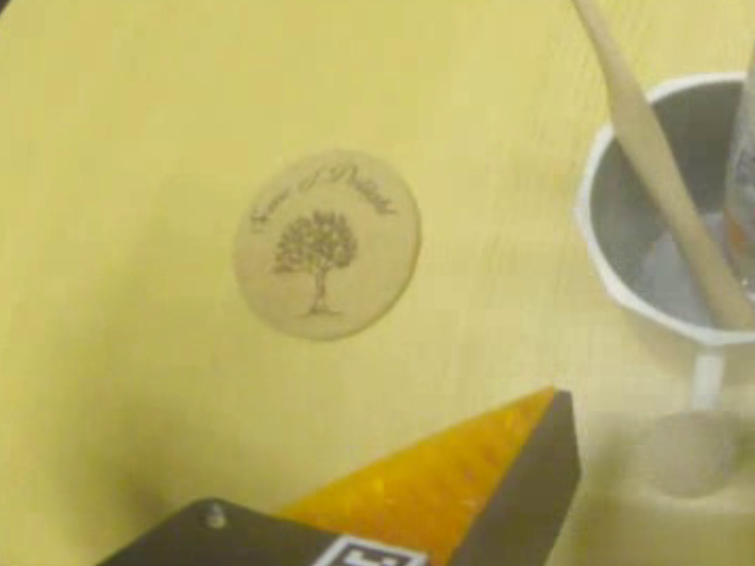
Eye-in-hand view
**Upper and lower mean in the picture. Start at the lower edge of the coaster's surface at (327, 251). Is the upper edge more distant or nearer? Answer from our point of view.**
More distant

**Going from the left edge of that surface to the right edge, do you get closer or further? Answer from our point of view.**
Closer

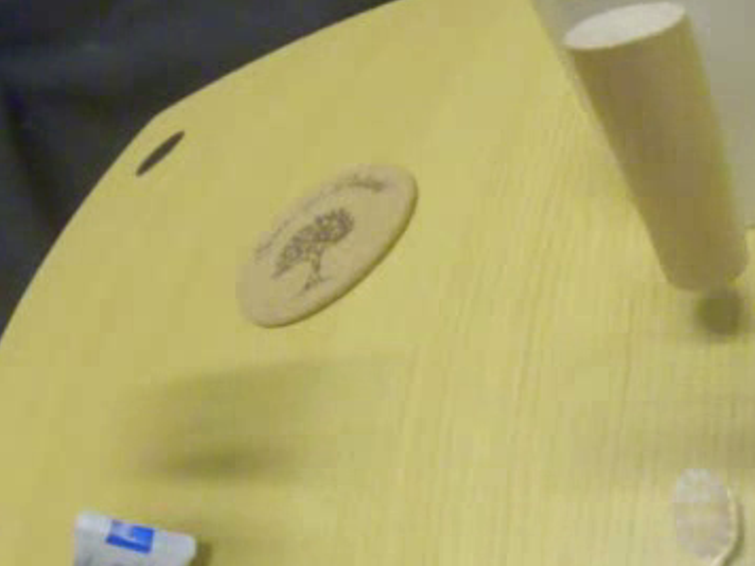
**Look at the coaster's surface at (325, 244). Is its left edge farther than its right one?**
Yes

